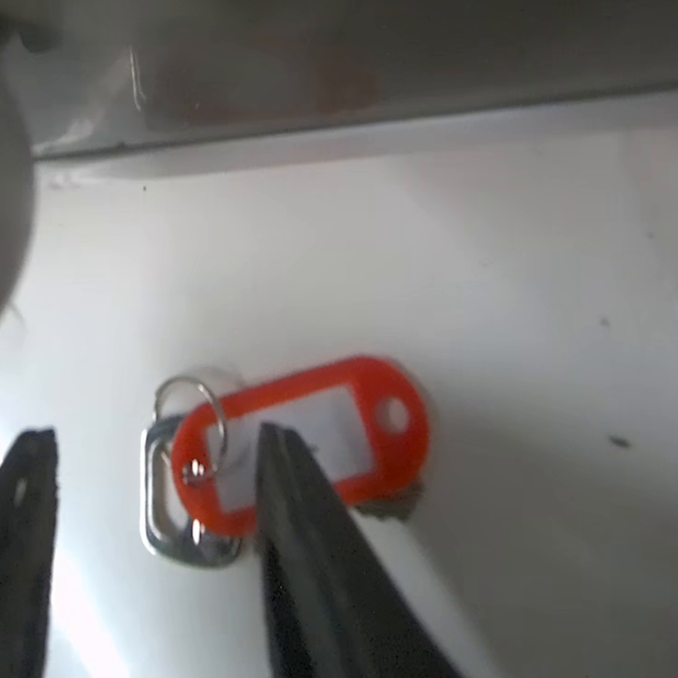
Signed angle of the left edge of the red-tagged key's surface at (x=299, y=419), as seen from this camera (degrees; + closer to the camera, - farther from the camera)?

0

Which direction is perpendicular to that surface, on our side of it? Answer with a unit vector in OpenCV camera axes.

(0.06, 0.01, -1.00)

